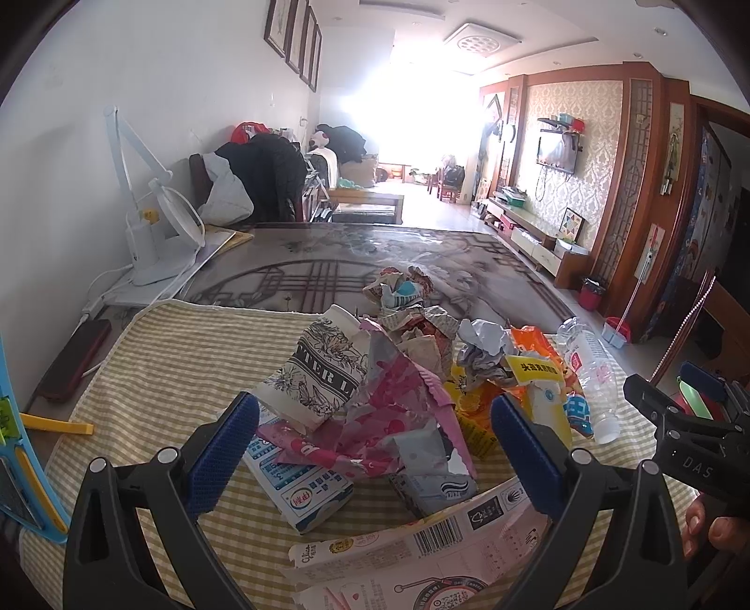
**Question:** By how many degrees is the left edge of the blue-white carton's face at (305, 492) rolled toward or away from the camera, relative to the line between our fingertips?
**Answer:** 8° toward.

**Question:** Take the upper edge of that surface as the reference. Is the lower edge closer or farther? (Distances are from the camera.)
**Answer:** Closer.

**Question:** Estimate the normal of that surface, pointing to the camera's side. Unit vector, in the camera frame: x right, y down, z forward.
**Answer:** [0.15, -0.79, -0.60]

